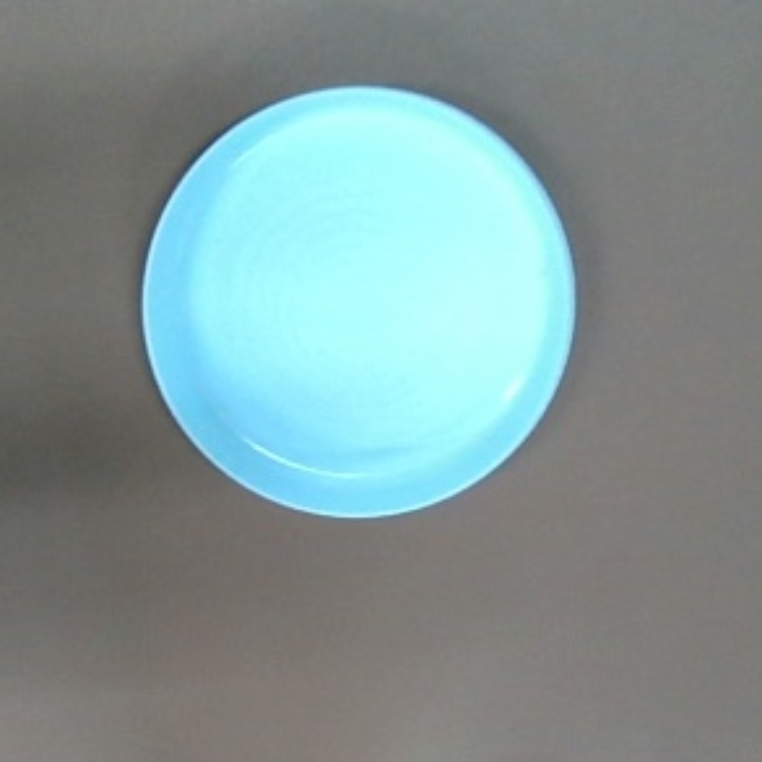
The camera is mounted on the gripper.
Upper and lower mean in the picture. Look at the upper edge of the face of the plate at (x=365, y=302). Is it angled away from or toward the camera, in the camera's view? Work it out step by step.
Normal (right, down, forward): x=0.04, y=0.33, z=-0.94
Result: toward
